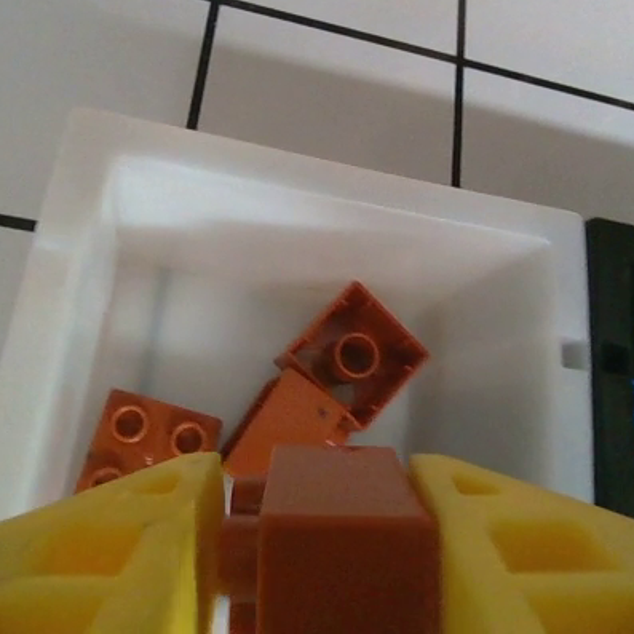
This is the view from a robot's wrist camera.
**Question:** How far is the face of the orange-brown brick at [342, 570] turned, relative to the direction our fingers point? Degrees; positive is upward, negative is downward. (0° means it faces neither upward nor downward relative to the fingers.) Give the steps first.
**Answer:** Normal (right, down, forward): (0.00, 0.04, -1.00)
Fingers: (-0.01, -0.53, 0.85)
Result: 30

